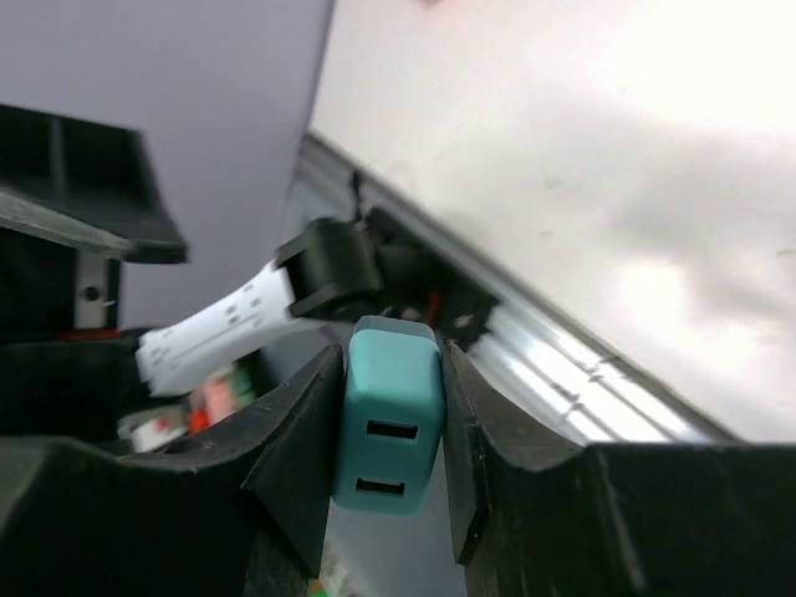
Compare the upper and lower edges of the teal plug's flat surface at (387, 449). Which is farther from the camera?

The lower edge.

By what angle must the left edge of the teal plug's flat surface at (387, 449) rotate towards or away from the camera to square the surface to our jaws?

Turn it away from the camera by 2 degrees.

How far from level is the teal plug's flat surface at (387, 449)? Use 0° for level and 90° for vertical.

51 degrees.

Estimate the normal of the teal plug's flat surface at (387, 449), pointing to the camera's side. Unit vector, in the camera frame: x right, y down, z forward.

[0.00, 0.37, -0.93]

